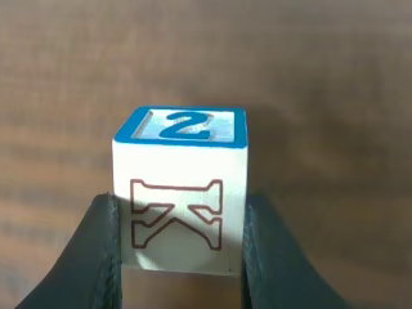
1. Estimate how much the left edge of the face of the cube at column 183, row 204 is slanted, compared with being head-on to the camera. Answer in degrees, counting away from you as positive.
6
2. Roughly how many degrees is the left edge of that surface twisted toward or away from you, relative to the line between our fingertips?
Away by 6°
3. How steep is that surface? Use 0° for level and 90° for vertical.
40°
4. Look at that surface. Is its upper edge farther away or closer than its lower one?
Closer
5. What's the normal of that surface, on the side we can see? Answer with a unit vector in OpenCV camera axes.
[-0.05, 0.31, -0.95]
